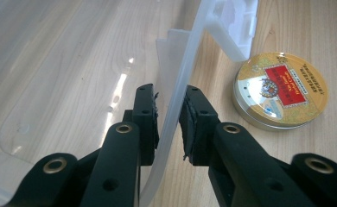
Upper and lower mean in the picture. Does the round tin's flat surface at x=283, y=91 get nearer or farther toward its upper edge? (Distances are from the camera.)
Farther
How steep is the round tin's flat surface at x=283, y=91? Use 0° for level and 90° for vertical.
1 deg
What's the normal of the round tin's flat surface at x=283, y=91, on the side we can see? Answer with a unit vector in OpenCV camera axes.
(-0.04, -0.41, -0.91)
